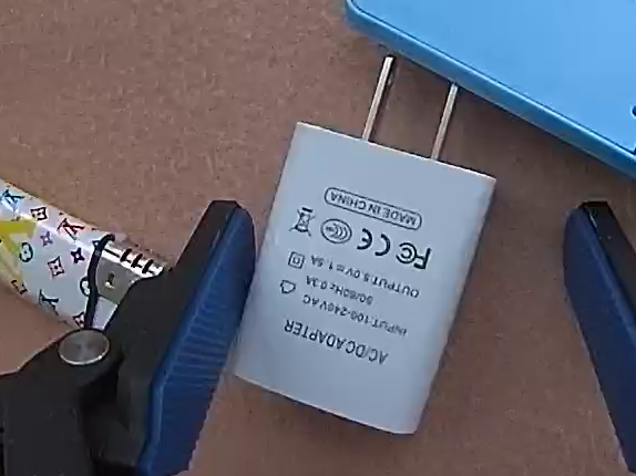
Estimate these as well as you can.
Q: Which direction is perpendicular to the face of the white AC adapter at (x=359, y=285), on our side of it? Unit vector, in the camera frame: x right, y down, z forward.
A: [-0.24, 0.02, -0.97]
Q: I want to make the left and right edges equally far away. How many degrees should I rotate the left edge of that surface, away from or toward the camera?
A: Turn it 10 deg toward the camera.
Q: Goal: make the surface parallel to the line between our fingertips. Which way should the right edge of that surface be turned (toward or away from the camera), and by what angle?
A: Turn it 7 deg away from the camera.
